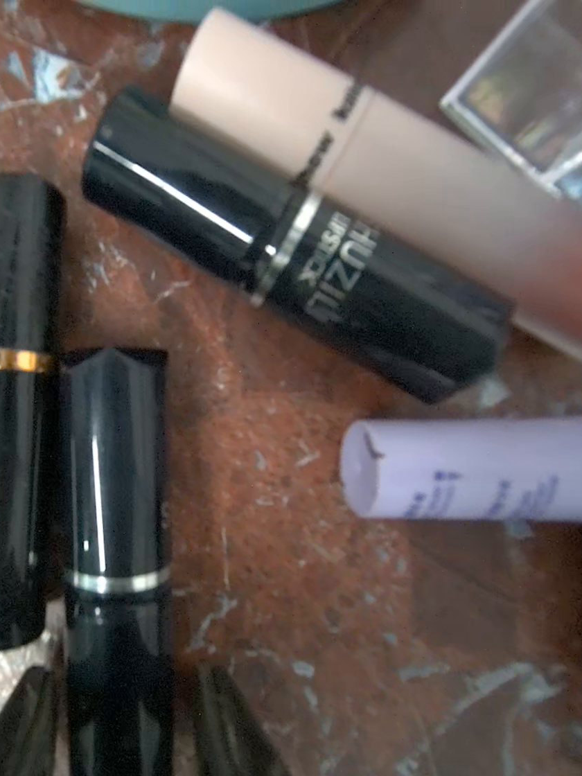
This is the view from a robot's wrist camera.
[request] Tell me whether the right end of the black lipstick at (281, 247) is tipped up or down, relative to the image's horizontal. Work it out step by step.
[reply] Ends: right (490, 370); left (93, 135)
Result: Down.
